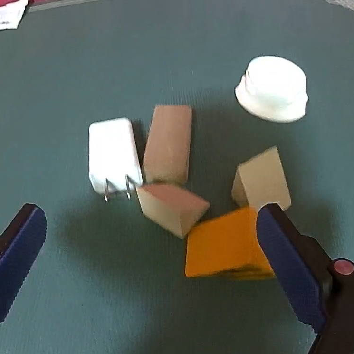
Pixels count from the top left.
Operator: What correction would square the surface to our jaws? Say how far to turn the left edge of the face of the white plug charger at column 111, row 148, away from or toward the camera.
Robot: turn it 4 degrees toward the camera
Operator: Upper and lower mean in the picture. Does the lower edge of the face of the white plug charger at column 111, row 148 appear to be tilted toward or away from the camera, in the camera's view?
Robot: toward
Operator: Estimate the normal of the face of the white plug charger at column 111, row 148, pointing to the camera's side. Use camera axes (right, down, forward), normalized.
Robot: [0.00, -0.59, -0.81]
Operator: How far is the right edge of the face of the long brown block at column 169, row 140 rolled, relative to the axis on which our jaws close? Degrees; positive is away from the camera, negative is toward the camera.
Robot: -4
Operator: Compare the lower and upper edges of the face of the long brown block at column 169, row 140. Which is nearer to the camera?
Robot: lower
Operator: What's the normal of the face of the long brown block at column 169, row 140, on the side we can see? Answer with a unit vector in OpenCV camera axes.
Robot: [0.01, -0.58, -0.81]
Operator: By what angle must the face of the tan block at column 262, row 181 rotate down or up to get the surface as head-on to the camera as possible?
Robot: turn it 6 degrees up
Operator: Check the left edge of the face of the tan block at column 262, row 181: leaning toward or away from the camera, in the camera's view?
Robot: toward
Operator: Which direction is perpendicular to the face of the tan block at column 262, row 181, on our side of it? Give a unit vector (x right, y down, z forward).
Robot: [0.32, 0.08, -0.94]
